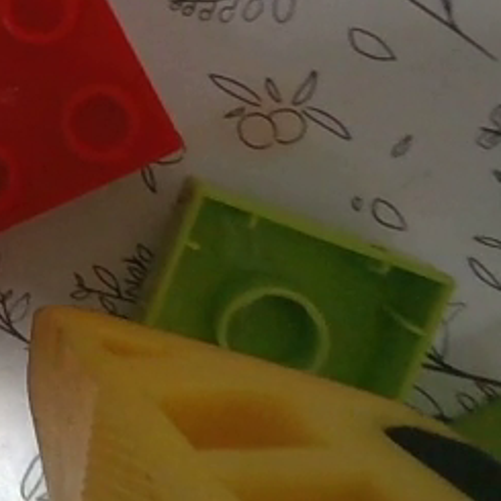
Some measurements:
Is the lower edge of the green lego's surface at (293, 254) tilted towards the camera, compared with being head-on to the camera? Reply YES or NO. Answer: NO
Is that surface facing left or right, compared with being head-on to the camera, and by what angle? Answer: right by 13 degrees
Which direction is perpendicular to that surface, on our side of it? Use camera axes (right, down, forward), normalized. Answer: (0.18, 0.15, -0.97)
